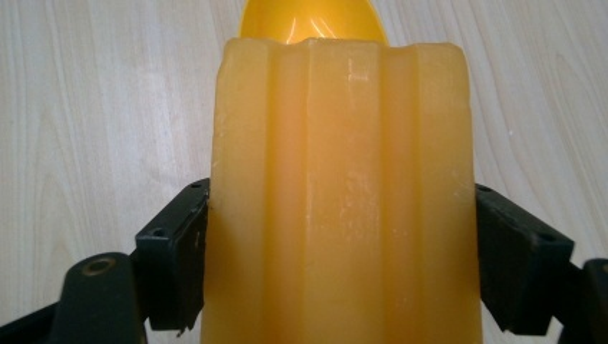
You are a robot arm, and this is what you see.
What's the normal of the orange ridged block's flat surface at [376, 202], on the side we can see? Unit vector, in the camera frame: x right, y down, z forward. x=0.08, y=-0.13, z=-0.99
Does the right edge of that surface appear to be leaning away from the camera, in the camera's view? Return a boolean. True
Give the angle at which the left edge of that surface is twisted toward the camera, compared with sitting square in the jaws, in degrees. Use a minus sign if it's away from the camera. 4
